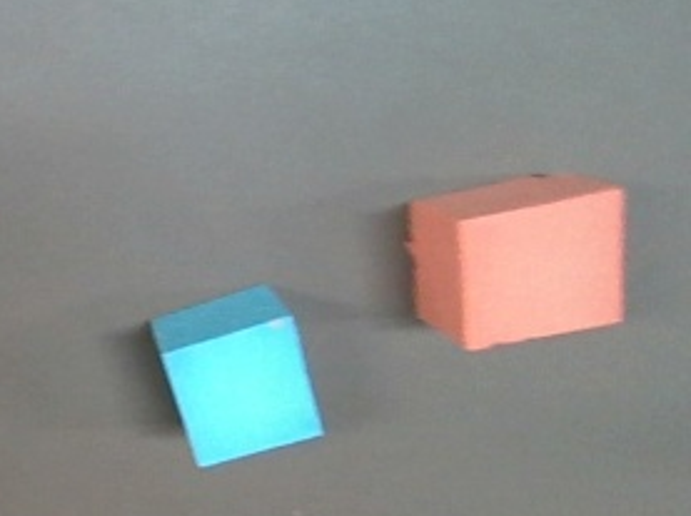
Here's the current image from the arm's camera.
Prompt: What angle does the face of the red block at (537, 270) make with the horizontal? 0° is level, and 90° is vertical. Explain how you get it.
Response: Normal (right, down, forward): (0.25, 0.22, -0.94)
Up: (0.26, 0.22, -0.94)
Result: 0 degrees

